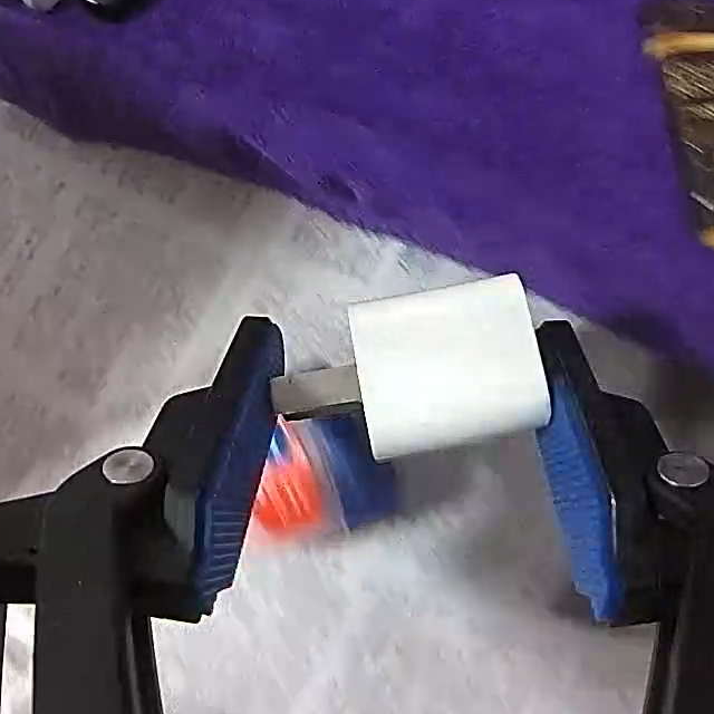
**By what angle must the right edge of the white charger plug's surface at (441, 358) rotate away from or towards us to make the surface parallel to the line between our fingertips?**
turn it 3 degrees away from us

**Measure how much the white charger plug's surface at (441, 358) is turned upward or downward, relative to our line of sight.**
10 degrees up

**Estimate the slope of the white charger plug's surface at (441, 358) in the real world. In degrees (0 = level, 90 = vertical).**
6 degrees

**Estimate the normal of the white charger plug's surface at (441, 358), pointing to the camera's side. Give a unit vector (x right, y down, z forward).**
x=-0.12, y=-0.17, z=-0.98

